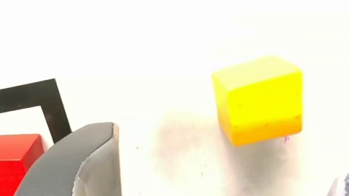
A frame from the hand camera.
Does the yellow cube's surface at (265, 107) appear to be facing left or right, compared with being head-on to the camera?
Right.
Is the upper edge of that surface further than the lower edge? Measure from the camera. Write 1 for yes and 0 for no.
0
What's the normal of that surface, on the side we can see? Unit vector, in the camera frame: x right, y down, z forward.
x=0.13, y=0.31, z=-0.94
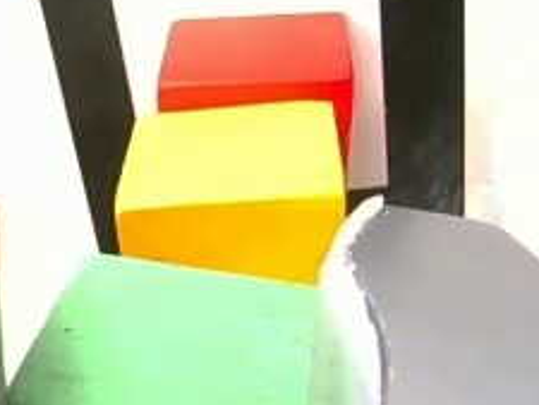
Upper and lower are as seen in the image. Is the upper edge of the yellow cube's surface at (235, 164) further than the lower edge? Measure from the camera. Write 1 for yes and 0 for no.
1
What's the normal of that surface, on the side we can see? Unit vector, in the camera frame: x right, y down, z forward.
x=-0.05, y=-0.85, z=-0.52
